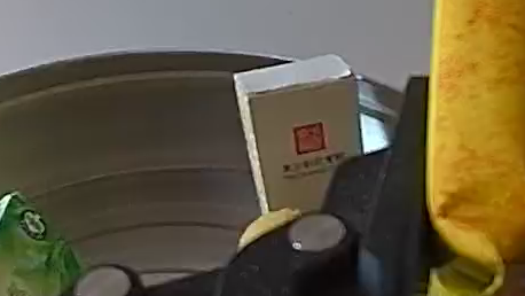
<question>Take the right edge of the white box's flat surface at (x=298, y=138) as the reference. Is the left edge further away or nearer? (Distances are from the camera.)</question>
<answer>Nearer.</answer>
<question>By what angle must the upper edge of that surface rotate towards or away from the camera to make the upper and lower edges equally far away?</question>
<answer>Turn it away from the camera by 22°.</answer>
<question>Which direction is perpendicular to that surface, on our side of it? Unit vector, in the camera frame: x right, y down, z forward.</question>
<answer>x=0.20, y=0.38, z=-0.90</answer>
